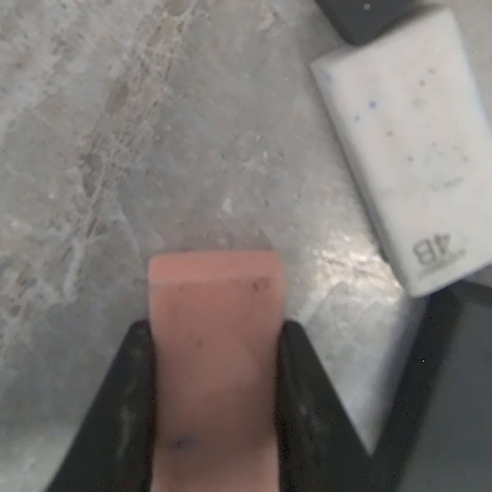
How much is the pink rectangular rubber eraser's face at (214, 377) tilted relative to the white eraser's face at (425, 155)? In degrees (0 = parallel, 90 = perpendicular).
8°

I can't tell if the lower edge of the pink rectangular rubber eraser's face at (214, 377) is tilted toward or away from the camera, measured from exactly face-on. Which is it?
away from the camera

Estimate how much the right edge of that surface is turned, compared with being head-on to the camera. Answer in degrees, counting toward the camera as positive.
-2

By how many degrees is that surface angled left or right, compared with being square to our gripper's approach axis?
right by 2°

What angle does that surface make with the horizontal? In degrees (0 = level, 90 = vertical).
8°

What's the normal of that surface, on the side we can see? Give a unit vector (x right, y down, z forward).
x=0.08, y=0.34, z=-0.94

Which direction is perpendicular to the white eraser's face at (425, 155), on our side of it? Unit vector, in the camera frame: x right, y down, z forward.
x=0.12, y=0.46, z=-0.88

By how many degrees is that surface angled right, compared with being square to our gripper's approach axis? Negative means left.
4

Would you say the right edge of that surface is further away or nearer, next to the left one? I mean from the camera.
further away

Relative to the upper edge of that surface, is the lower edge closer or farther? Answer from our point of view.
farther

